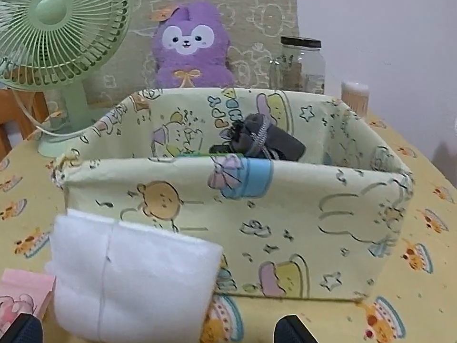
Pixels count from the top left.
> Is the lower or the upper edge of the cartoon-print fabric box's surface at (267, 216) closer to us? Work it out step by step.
Normal (right, down, forward): x=-0.02, y=0.50, z=-0.87
Result: Upper.
